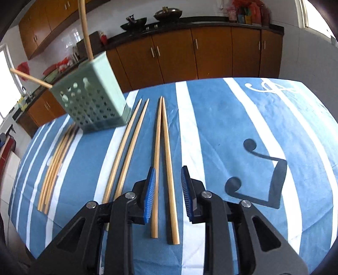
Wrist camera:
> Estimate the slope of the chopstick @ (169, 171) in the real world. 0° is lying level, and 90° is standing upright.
0°
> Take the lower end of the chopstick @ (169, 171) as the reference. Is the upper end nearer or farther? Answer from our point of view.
farther
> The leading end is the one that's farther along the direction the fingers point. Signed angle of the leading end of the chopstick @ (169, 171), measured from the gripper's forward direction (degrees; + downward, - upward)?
-33
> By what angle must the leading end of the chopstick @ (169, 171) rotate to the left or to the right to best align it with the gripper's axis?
turn it 5° right
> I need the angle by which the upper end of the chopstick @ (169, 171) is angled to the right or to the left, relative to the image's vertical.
5° left
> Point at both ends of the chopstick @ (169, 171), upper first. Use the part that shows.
(163, 97) and (176, 244)
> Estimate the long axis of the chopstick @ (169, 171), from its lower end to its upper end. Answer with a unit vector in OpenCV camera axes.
x=-0.08, y=-0.74, z=0.67
